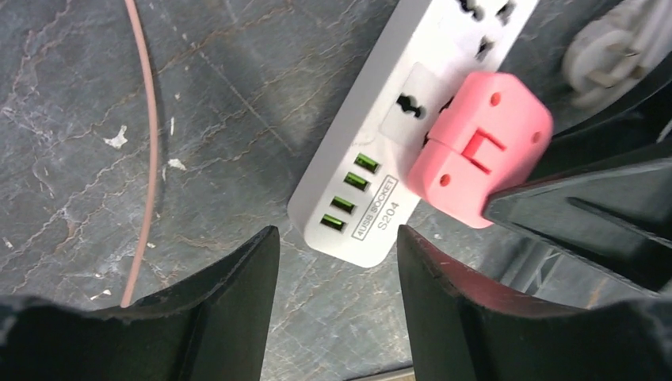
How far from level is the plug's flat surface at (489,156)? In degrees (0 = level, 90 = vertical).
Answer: 2°
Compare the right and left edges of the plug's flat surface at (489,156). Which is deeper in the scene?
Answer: the right edge
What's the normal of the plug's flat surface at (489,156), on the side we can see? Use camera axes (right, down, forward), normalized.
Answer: [0.28, 0.29, -0.91]
